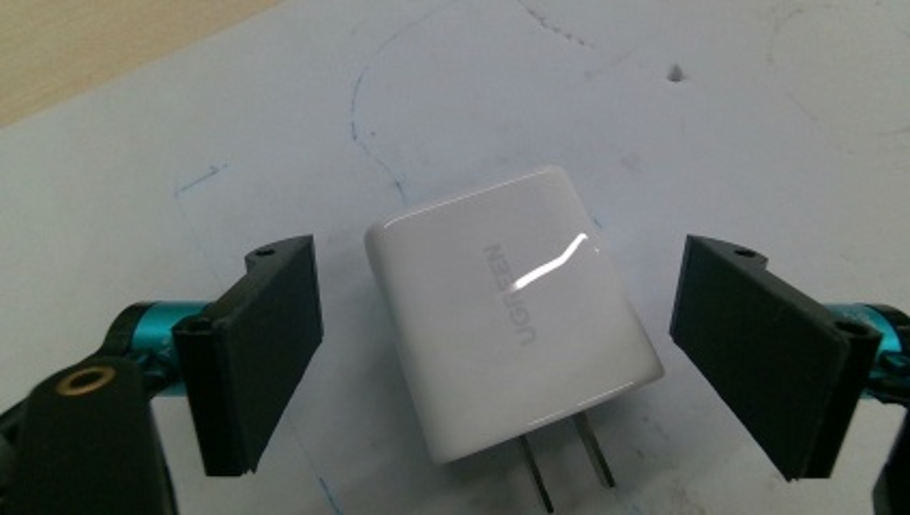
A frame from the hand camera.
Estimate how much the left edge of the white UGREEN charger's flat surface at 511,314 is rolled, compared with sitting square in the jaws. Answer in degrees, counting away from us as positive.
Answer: -1
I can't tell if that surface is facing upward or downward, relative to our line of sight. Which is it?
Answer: Upward
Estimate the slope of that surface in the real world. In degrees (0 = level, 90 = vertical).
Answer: 1°
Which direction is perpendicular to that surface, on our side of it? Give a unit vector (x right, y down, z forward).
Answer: (0.01, -0.32, -0.95)
